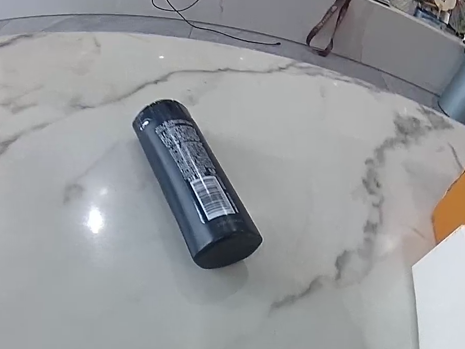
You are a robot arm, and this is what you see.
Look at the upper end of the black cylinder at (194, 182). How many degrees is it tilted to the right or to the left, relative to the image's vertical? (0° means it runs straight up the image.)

26 degrees left

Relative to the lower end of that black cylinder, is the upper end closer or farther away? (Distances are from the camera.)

Farther away

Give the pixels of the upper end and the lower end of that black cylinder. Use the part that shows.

(154, 102) and (233, 263)

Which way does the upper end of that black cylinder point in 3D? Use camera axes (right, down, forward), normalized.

(-0.38, -0.69, 0.62)

